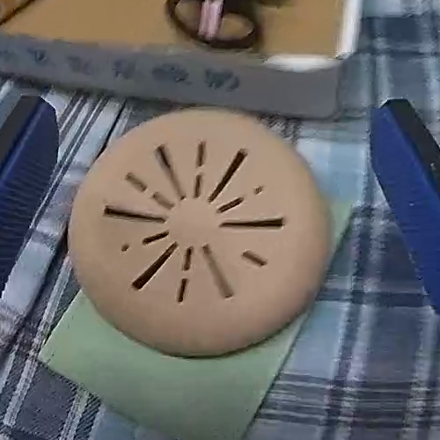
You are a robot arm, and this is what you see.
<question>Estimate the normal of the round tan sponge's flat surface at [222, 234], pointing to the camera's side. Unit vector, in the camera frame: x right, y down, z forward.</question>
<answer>(-0.16, -0.31, -0.94)</answer>
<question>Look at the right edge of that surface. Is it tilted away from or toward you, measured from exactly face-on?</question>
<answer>toward</answer>
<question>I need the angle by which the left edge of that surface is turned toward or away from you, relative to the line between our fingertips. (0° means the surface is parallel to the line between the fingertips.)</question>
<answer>away by 10 degrees</answer>
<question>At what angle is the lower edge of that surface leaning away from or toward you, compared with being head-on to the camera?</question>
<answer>toward by 17 degrees</answer>
